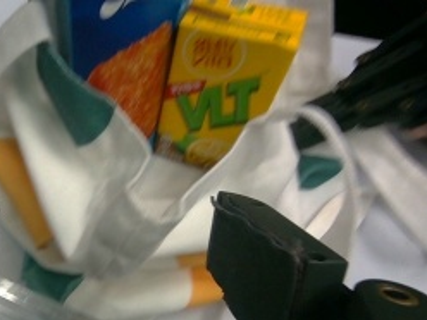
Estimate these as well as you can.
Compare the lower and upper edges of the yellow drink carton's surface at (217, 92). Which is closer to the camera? the upper edge
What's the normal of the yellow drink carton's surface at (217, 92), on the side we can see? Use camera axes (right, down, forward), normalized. [-0.21, 0.64, -0.74]
